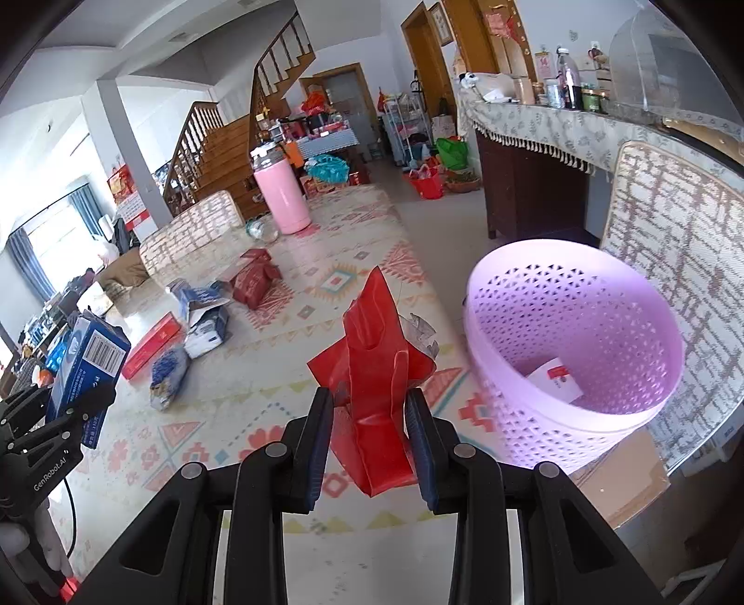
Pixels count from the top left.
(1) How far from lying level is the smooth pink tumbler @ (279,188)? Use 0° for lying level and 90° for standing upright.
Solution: 89°
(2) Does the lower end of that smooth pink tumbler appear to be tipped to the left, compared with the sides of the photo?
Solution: no
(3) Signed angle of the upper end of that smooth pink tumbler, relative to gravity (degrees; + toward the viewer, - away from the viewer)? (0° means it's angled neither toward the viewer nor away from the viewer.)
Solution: -1
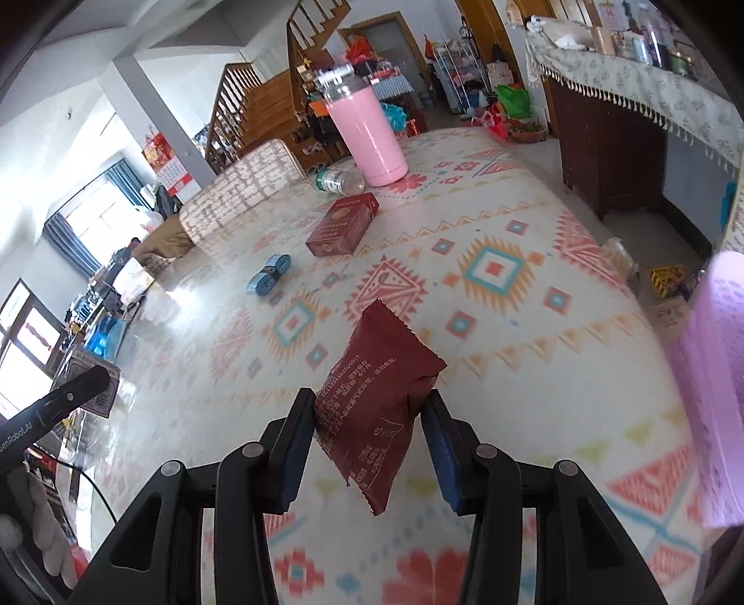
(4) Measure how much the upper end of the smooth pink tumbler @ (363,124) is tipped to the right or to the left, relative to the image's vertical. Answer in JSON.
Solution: {"direction": "left", "degrees": 27}
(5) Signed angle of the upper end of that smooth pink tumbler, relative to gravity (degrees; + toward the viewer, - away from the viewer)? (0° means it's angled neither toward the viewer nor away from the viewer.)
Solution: -3
